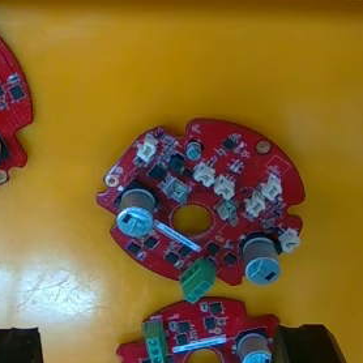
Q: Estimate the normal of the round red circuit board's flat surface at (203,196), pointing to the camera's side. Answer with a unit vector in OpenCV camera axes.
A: [0.00, 0.55, -0.83]
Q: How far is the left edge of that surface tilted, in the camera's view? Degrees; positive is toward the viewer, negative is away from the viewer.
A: 2
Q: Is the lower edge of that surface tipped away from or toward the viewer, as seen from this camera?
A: away
